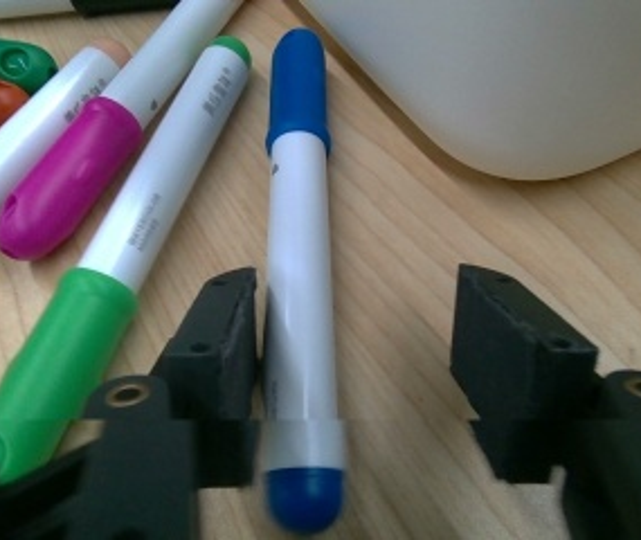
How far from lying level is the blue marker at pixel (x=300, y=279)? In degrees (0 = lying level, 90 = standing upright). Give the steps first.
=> Ends: upper (x=299, y=30); lower (x=301, y=532)
Axis, lower to upper (right, down, forward): (-0.02, -0.85, 0.52)
Up: (0.00, -0.52, -0.86)
Result: 0°.
